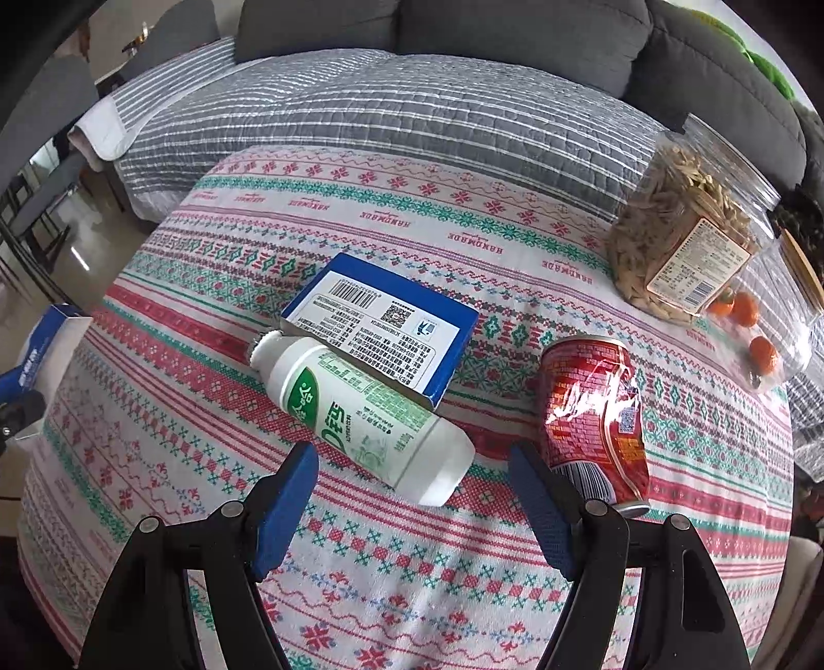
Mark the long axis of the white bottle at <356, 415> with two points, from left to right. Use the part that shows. <260, 339> and <457, 485>
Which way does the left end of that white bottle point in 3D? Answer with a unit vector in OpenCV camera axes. x=-0.82, y=-0.51, z=0.28
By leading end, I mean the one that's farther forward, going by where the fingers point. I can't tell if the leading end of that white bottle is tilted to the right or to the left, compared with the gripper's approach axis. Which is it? Left.
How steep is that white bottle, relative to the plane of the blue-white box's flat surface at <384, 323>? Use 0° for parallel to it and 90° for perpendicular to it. 1 degree.
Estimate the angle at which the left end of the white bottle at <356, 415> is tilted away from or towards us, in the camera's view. Away by 19 degrees.
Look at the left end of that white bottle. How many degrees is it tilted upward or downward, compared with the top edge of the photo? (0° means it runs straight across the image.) Up by 37 degrees.
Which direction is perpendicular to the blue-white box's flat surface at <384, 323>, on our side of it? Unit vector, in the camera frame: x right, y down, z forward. x=0.07, y=-0.57, z=-0.82
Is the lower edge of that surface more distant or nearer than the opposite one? Nearer.
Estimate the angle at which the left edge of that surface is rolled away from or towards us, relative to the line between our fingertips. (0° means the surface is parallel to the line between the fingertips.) Towards by 4 degrees.
